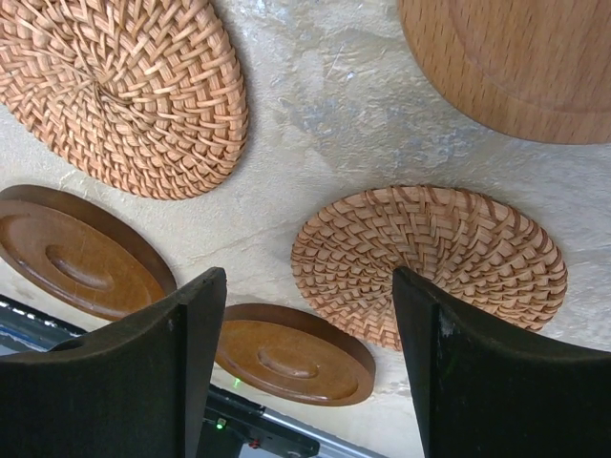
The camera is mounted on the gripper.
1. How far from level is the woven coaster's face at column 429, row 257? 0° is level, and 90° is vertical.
4°
